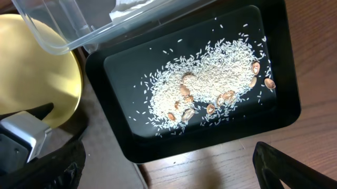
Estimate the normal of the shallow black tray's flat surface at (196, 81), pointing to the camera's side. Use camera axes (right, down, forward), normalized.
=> [-0.06, 0.27, -0.96]
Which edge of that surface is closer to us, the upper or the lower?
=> upper
